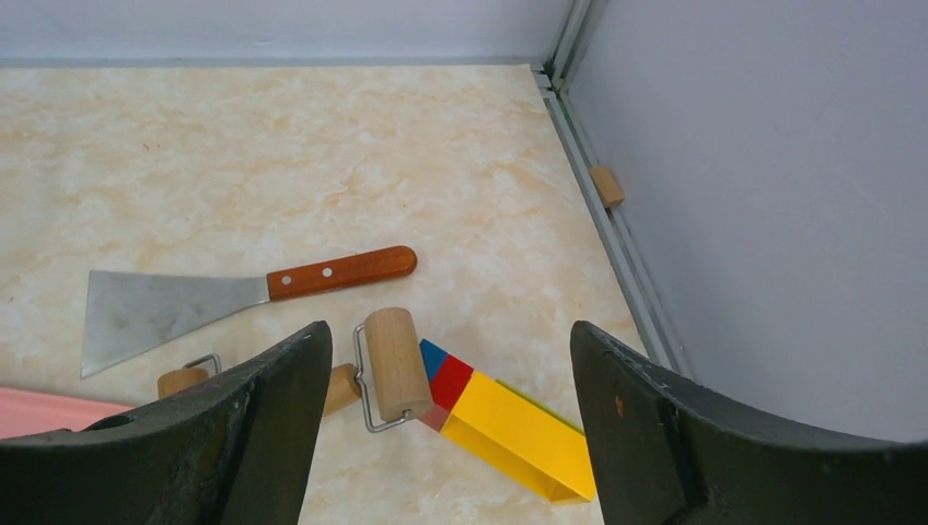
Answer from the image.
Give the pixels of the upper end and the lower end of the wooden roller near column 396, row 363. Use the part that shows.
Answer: column 382, row 309 and column 410, row 420
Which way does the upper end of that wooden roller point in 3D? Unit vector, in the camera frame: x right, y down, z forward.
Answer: x=-0.30, y=-0.78, z=0.55
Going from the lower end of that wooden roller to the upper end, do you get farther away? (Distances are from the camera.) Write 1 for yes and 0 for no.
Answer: 1
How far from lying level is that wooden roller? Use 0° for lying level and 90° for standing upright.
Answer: 8°
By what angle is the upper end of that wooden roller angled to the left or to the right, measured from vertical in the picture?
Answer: 14° left
